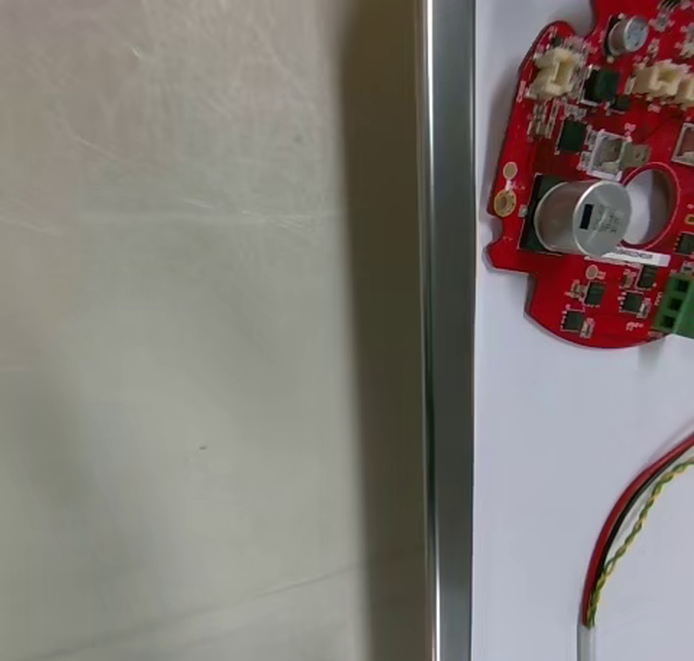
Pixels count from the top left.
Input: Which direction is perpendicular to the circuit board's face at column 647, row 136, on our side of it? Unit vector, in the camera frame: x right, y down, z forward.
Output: (0.31, 0.17, -0.94)
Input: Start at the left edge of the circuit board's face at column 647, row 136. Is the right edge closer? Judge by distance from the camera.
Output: no
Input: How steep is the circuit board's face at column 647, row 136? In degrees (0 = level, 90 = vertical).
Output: 5°
